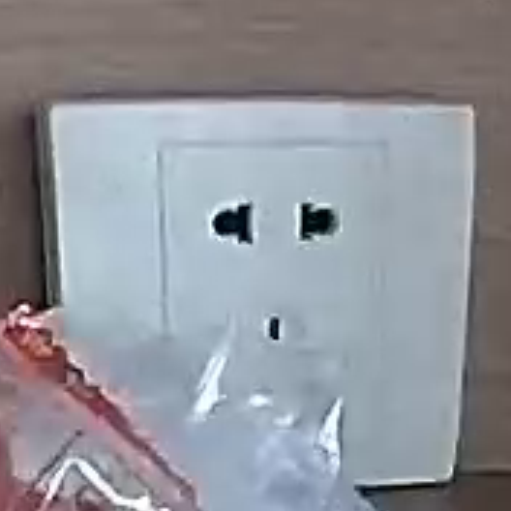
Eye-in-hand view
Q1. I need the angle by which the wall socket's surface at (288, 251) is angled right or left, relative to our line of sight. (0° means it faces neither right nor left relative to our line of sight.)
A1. 22 degrees right

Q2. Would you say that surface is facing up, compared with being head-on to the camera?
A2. No

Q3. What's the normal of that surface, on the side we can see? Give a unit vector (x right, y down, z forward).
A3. [0.35, 0.21, -0.91]

